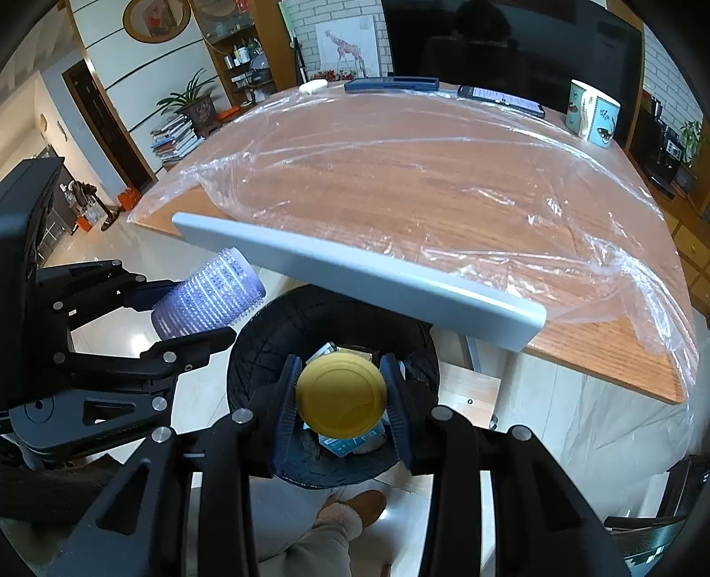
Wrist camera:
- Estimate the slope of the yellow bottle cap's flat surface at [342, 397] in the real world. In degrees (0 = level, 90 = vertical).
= 22°.
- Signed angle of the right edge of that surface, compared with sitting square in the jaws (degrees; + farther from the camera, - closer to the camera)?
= -4
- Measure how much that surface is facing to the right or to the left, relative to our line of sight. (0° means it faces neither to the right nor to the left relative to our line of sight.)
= Left by 4°.
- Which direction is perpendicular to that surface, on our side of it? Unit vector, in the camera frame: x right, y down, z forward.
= [-0.02, -0.22, -0.98]
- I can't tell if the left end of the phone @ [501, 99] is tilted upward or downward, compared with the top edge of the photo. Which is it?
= Up.
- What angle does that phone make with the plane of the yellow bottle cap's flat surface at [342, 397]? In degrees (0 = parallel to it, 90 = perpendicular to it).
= 16°.
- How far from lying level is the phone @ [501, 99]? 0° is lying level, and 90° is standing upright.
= 0°.
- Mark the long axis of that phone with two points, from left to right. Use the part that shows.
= [457, 89] and [545, 112]
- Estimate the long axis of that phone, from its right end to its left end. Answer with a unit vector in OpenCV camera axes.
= [-0.86, -0.34, 0.38]
